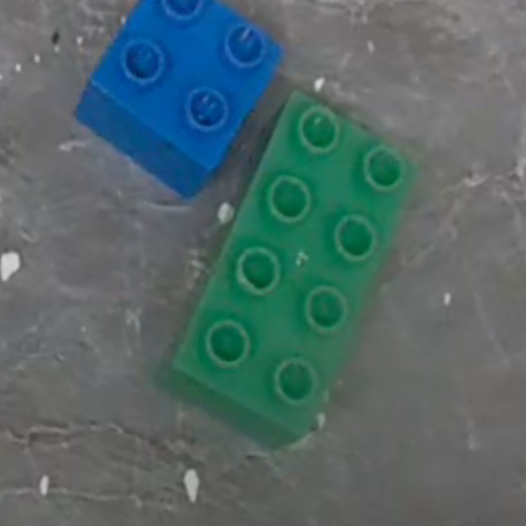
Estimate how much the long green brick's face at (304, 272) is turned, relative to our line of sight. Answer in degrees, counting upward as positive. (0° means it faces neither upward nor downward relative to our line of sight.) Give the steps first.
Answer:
Normal (right, down, forward): x=0.23, y=-0.27, z=-0.93
Result: 16
